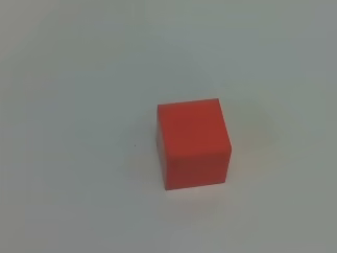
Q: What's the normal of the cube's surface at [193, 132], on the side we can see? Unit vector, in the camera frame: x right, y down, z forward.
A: (-0.02, -0.55, -0.84)
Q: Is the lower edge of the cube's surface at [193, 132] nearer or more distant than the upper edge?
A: nearer
